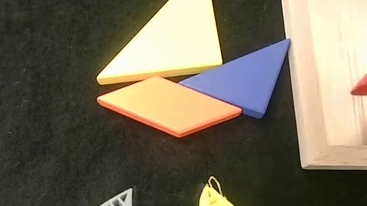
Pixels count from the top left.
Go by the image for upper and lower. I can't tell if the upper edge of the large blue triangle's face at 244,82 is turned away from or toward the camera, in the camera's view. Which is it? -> Away.
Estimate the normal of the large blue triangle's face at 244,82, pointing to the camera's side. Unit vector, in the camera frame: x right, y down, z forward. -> [0.03, -0.50, -0.87]
